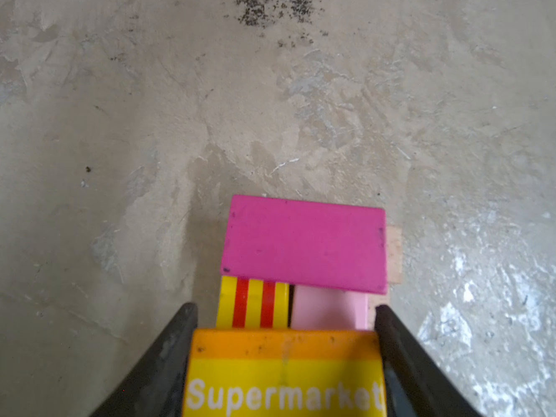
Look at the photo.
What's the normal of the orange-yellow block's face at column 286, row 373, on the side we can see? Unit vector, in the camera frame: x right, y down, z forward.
[0.01, -0.31, -0.95]

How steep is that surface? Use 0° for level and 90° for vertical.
7 deg.

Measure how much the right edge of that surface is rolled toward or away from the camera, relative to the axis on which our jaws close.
1 deg away.

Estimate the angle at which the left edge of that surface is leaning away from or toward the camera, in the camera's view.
2 deg toward.

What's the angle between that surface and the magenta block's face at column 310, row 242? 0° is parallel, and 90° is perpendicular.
8 deg.

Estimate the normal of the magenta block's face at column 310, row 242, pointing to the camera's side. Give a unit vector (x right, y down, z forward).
[-0.07, -0.20, -0.98]

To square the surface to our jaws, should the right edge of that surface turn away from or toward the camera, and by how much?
Turn it 3 deg away from the camera.

